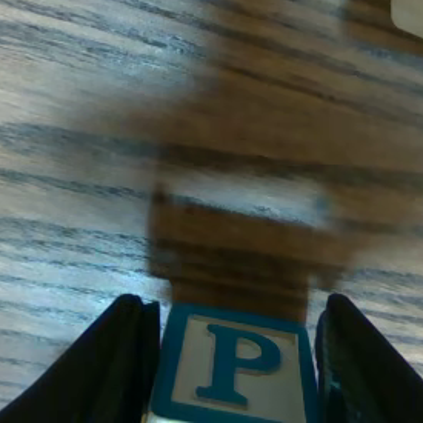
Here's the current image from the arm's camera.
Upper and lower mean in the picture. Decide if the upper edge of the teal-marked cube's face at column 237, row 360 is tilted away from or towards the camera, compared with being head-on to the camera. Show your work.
Normal (right, down, forward): [0.13, -0.91, -0.40]
Result: away

